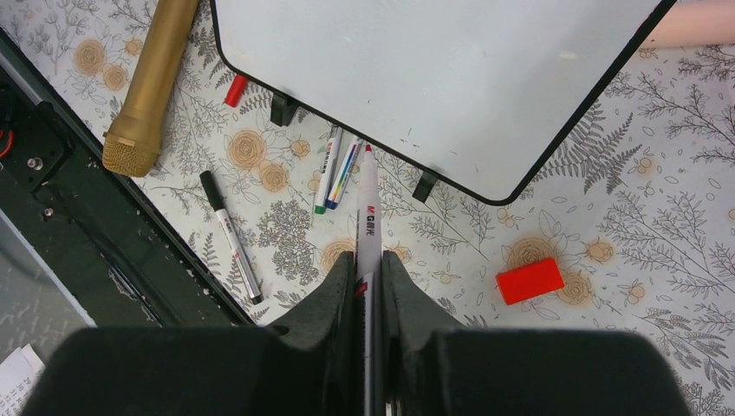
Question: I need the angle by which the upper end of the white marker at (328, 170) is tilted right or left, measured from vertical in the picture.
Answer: right by 13 degrees

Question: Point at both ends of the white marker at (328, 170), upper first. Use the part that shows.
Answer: (338, 126) and (317, 214)

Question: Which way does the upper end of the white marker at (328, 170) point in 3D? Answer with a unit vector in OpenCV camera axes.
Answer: x=0.23, y=-0.97, z=0.00

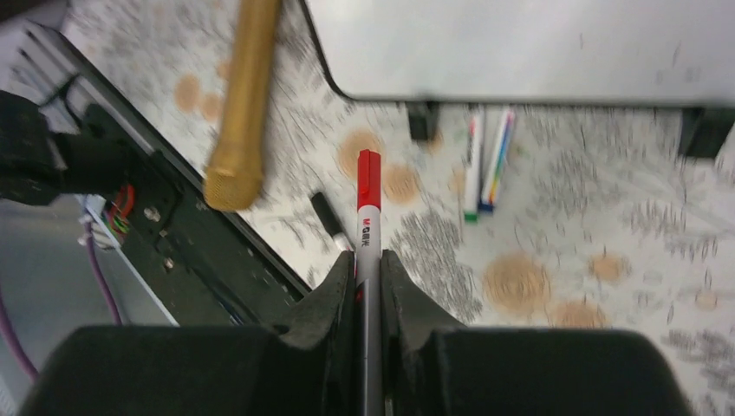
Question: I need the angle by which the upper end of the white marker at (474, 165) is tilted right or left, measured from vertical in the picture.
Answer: right by 4 degrees

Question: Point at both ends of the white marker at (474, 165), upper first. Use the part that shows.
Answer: (478, 106) and (469, 222)

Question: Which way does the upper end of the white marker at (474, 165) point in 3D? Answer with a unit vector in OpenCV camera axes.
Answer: x=0.07, y=-1.00, z=-0.01

